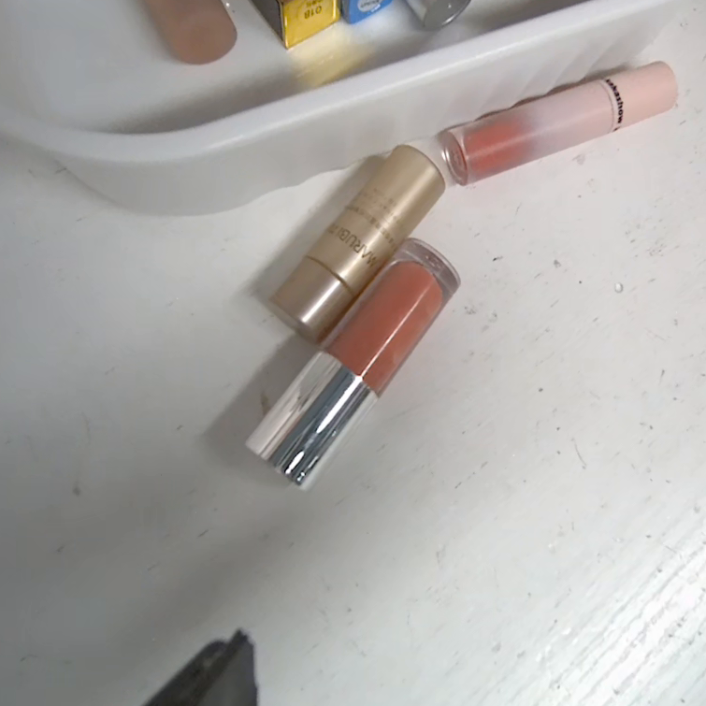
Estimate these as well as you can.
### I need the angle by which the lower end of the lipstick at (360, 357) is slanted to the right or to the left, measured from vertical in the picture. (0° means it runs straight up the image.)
36 degrees left

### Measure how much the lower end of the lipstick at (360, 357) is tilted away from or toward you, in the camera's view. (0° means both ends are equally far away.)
11 degrees toward

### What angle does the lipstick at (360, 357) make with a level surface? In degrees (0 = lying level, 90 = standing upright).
2 degrees

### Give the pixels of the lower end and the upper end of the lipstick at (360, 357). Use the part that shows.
(276, 471) and (437, 252)

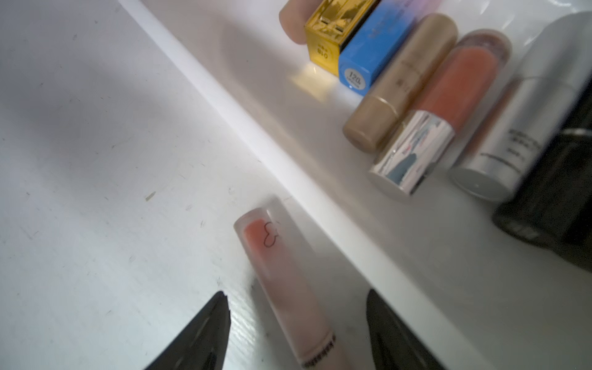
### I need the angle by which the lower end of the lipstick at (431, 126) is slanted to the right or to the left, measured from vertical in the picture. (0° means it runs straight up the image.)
35 degrees left

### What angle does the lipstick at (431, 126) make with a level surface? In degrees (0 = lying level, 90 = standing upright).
2 degrees

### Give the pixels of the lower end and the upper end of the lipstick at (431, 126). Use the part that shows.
(384, 193) and (496, 31)

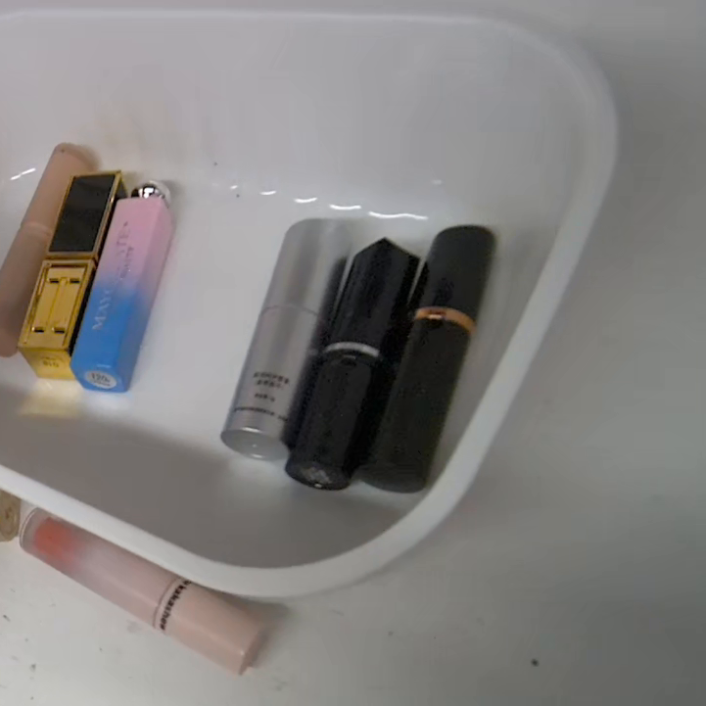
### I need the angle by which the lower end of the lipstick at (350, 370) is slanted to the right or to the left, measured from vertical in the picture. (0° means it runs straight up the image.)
17 degrees left

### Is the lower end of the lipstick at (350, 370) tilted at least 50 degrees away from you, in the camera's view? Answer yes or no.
no

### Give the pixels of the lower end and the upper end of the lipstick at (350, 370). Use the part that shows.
(315, 487) and (389, 240)

